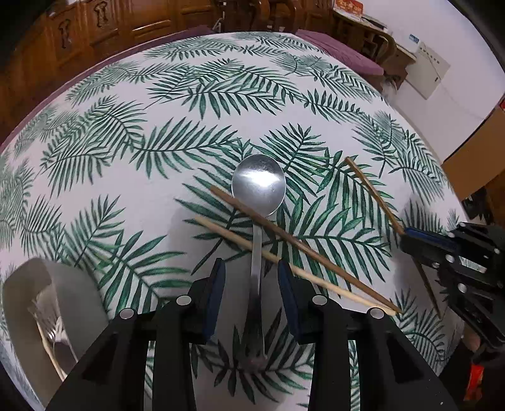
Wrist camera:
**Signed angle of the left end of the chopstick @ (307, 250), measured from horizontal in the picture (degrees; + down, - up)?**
-33

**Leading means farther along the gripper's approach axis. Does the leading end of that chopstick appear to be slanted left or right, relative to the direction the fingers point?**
left

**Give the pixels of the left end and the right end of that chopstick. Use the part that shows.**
(210, 186) and (401, 312)

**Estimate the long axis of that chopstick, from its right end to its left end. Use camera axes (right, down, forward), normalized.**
x=-0.83, y=-0.54, z=0.13

